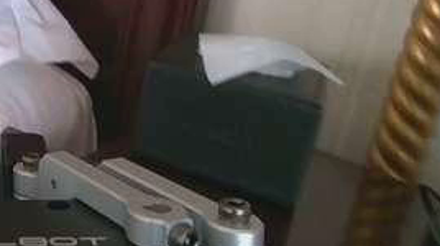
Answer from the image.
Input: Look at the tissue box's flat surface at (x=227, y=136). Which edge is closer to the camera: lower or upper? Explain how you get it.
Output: Normal (right, down, forward): x=-0.08, y=0.37, z=-0.92
Result: Upper.
